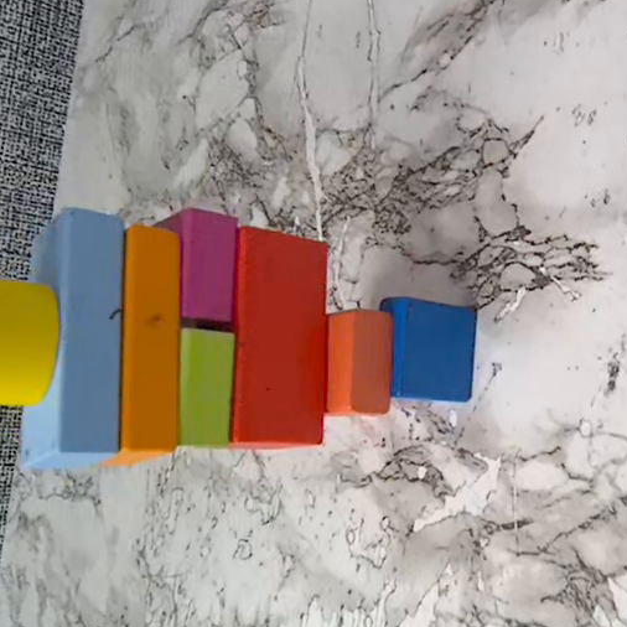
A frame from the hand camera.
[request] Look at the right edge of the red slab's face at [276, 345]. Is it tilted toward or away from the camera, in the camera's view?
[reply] Away from the camera.
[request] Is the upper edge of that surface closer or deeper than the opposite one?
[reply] Deeper.
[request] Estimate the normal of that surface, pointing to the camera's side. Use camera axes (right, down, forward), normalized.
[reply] [0.51, -0.15, -0.85]
